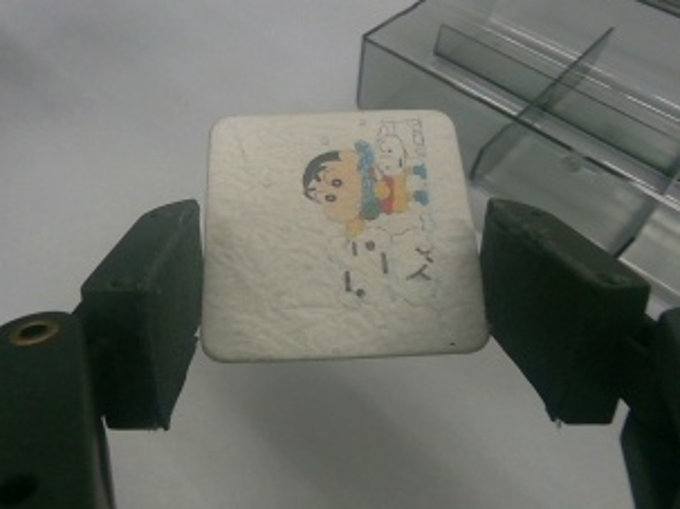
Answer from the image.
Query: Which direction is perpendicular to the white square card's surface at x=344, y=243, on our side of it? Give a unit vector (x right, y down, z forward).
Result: x=0.05, y=-0.28, z=-0.96
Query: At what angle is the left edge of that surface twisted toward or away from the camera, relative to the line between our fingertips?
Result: away from the camera by 1°
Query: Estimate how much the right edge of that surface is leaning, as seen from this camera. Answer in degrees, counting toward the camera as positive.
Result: -4
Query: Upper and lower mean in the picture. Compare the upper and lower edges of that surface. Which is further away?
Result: the upper edge
